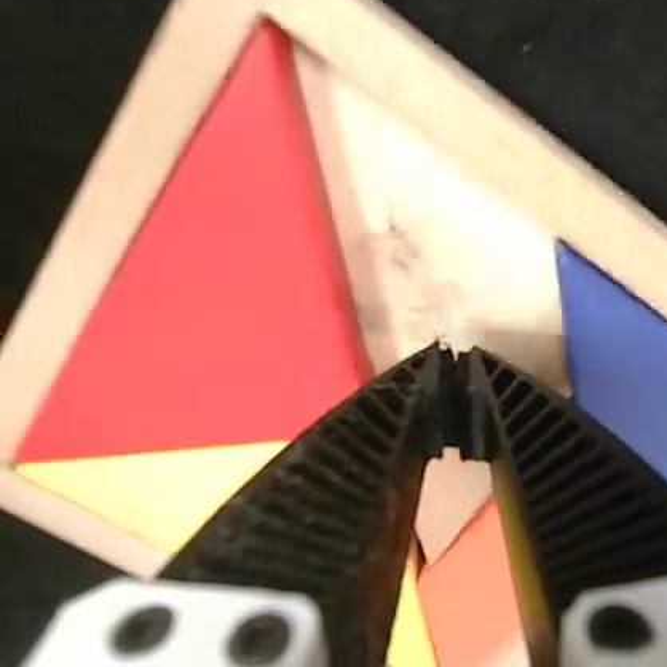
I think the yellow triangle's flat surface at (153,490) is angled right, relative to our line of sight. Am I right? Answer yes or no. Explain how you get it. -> Normal (right, down, forward): (-0.22, 0.52, -0.83)
Result: no
